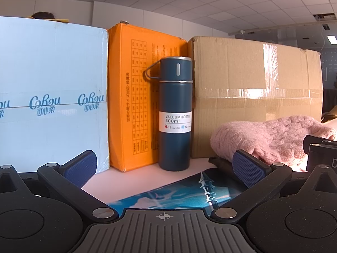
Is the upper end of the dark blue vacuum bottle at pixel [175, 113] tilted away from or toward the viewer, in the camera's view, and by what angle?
Toward by 8 deg
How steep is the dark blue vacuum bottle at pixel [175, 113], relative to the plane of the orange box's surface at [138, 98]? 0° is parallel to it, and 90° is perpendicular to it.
2 deg
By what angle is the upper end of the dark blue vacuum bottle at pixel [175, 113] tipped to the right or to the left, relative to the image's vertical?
Right by 1 deg
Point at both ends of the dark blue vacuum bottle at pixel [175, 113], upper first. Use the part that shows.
[176, 56] and [173, 170]
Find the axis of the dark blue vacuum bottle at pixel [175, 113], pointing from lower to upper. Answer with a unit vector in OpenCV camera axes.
x=0.02, y=-0.98, z=-0.18
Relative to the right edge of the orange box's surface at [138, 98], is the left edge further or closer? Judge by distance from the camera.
Closer
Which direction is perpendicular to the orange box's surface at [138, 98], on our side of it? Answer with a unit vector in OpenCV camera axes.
x=0.71, y=0.11, z=-0.70
